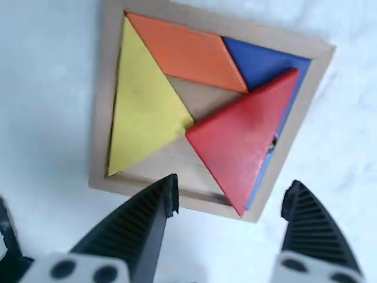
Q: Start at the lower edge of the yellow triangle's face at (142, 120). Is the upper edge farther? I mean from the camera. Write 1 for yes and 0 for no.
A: 0
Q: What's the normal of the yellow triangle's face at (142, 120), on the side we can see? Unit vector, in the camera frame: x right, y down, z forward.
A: x=0.04, y=0.49, z=-0.87
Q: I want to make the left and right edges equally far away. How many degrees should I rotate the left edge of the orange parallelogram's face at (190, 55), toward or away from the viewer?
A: turn it toward the viewer by 2°
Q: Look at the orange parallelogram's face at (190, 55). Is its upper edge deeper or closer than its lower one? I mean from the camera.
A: closer
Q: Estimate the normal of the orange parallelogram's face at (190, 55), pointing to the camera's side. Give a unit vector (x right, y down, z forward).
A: x=-0.04, y=0.46, z=-0.89
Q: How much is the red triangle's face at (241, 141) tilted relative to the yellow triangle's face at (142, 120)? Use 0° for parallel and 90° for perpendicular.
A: 4°
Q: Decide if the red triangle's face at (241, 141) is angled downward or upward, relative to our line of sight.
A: downward
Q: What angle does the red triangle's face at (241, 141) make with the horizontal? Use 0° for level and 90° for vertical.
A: 3°
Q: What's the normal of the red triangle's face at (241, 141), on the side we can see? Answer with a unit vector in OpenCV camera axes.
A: x=0.00, y=0.44, z=-0.90
